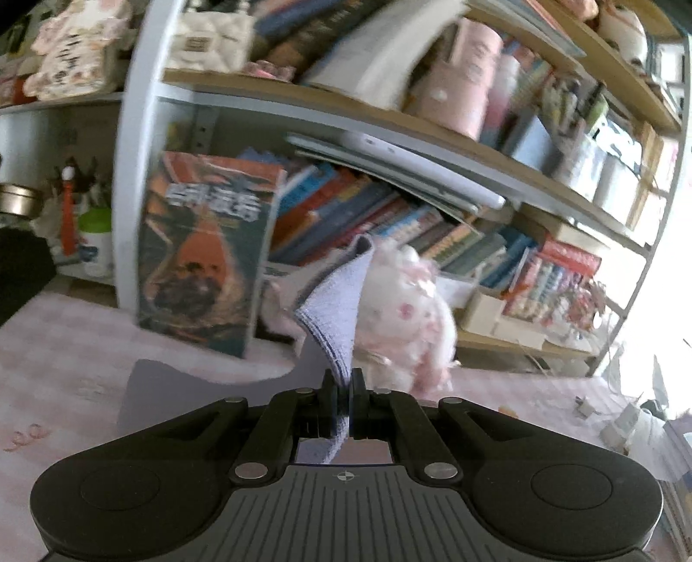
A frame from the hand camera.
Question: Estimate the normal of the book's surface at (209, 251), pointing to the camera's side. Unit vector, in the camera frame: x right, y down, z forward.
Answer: [-0.03, 0.16, -0.99]

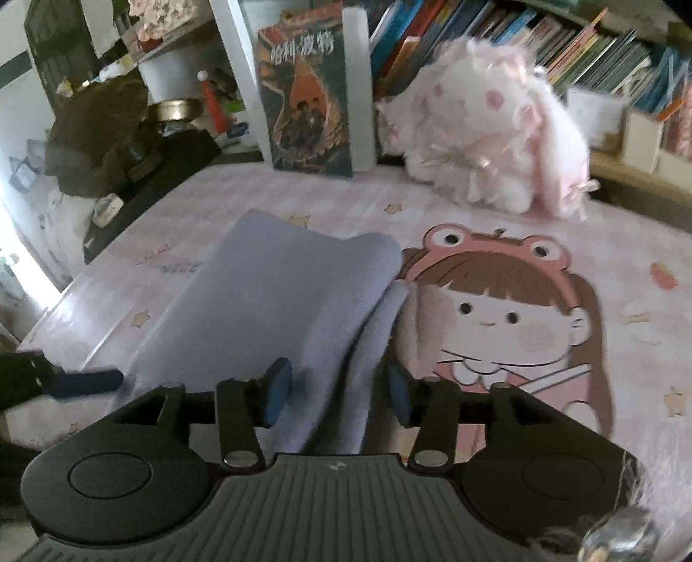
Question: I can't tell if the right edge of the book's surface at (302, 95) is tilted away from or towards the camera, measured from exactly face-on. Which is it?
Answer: towards

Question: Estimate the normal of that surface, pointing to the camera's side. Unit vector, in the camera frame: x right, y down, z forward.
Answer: [-0.66, 0.43, -0.62]

